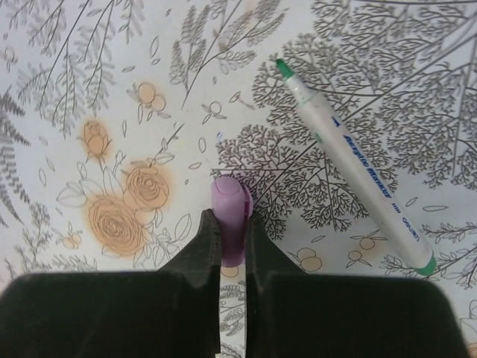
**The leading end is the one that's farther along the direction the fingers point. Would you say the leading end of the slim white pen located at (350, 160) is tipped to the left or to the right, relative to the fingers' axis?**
left

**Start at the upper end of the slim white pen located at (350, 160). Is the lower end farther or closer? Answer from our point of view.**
farther

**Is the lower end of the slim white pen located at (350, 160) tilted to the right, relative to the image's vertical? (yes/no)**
yes

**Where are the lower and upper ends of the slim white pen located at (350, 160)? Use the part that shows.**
(431, 274) and (277, 60)

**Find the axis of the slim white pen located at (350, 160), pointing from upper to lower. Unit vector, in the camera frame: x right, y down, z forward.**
(0.62, 0.78, 0.12)

